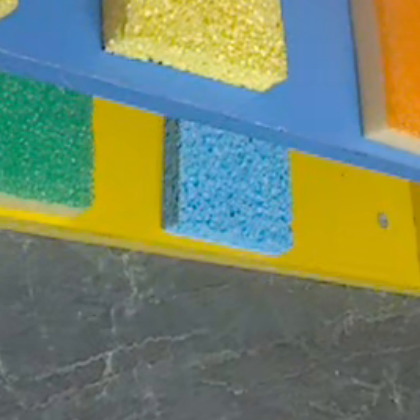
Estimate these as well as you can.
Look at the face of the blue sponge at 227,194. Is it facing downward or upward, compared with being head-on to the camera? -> upward
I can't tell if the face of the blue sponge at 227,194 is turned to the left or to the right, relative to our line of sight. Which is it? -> to the right
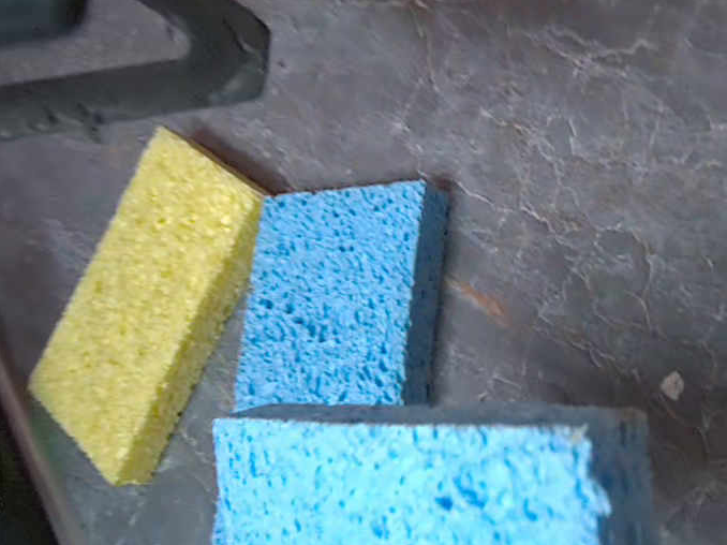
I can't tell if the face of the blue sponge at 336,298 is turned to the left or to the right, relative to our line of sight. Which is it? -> to the left
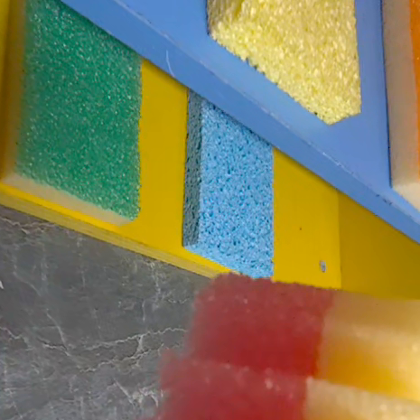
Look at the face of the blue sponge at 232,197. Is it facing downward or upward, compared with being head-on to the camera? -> upward
